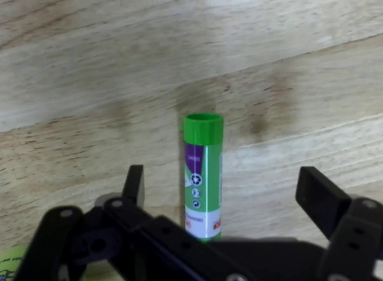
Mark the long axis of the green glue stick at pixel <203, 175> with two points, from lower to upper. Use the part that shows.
<201, 240> and <205, 113>
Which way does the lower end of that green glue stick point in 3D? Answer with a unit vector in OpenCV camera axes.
(-0.02, 0.96, 0.27)
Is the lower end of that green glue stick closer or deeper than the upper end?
deeper
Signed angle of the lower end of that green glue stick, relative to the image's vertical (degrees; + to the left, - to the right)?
2
